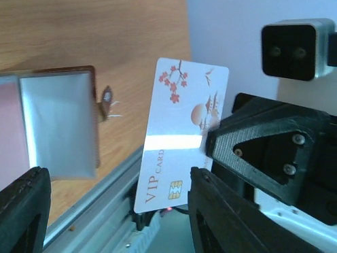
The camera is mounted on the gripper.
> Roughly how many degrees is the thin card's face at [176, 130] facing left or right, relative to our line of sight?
Right by 39°.
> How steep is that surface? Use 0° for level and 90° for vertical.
34°.
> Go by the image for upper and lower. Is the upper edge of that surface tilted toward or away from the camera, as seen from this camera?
Toward the camera.
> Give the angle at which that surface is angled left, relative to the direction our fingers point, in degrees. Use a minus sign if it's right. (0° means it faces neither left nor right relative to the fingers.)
-26
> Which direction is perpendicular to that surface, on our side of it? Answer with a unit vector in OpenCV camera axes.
[0.57, 0.29, -0.77]
